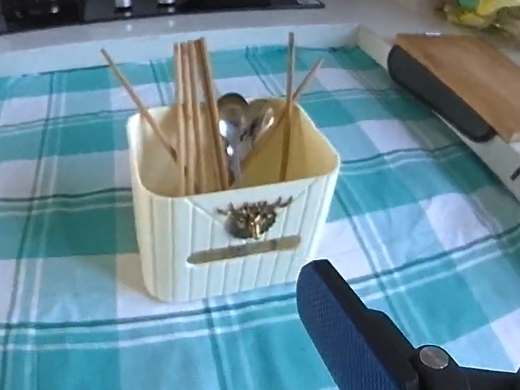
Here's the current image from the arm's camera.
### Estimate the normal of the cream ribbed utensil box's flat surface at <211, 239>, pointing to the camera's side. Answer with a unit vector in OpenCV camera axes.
x=0.31, y=0.65, z=-0.69

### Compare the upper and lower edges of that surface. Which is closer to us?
upper

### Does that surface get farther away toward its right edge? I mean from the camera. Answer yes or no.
yes

